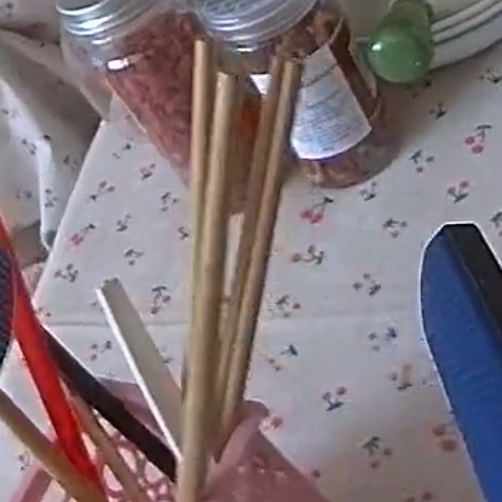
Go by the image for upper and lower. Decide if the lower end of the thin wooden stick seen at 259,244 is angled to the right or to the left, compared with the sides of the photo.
to the left
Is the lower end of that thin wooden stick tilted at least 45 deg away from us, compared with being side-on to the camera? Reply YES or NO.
NO
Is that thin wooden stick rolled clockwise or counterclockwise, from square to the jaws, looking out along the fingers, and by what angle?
8 deg clockwise
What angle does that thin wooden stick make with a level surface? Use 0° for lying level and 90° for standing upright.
50 deg
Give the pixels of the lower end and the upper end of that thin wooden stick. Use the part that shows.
224,430 and 291,57
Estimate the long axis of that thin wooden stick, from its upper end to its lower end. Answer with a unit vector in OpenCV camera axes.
(-0.15, 0.86, 0.48)
